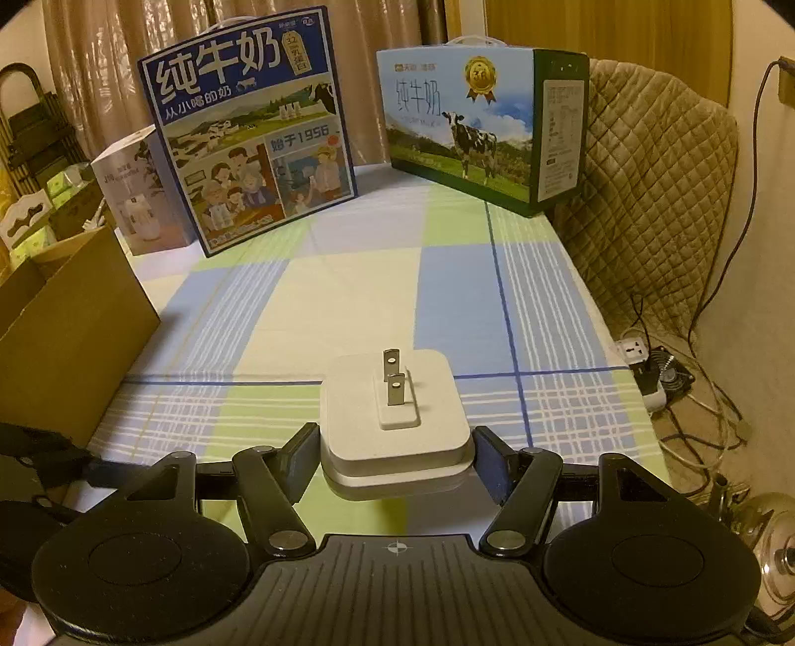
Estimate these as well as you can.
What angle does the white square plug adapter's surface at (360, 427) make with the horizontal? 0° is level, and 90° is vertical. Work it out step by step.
Normal (right, down, forward): x=-0.01, y=-0.78, z=-0.62
Up: x=-0.11, y=-0.72, z=-0.68
Result: 8°
